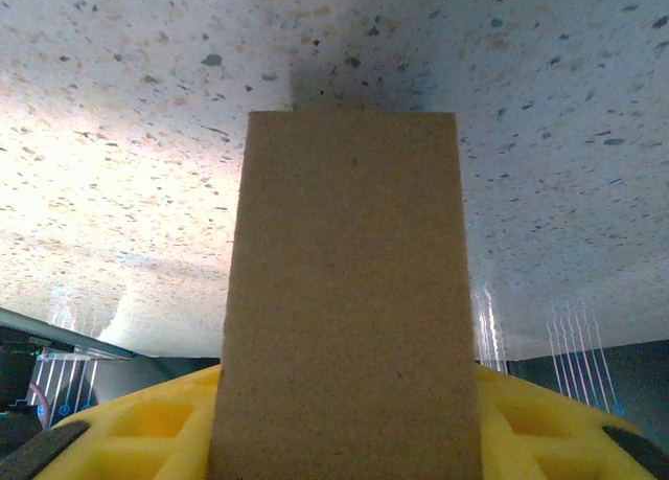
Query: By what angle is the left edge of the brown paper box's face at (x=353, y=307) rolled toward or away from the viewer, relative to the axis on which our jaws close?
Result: Toward by 2 deg
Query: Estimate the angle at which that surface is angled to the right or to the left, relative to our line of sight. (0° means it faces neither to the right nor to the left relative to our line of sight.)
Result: Right by 3 deg
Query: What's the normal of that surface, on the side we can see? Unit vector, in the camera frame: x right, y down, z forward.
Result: x=0.01, y=-0.22, z=-0.98
